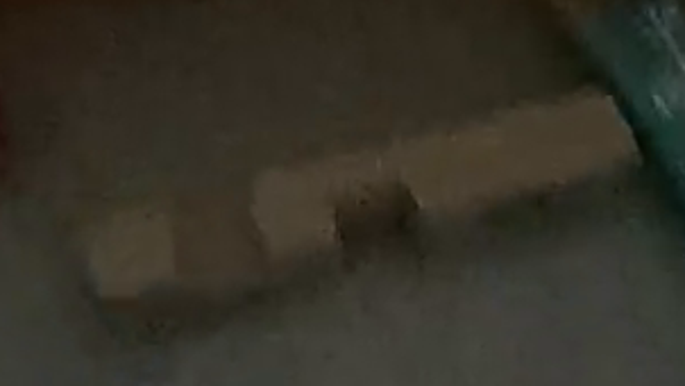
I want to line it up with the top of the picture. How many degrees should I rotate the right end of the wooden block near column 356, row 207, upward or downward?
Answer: turn it down by 17 degrees
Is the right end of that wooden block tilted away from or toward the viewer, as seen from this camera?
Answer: away
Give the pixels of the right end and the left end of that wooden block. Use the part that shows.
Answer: column 630, row 121 and column 82, row 291
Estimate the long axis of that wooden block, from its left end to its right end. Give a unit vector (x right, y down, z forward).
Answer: x=0.95, y=-0.29, z=0.15
